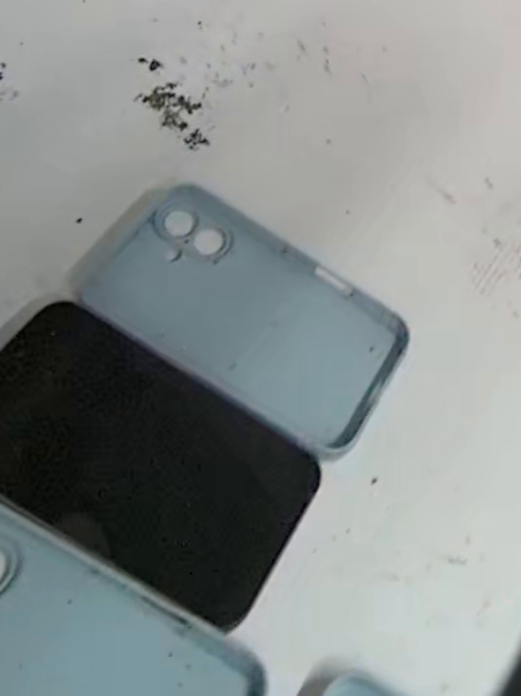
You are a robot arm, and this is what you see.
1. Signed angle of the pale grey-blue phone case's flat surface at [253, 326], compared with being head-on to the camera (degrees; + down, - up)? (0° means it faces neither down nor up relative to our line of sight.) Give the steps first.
Normal (right, down, forward): [0.22, -0.47, -0.85]
Result: -30
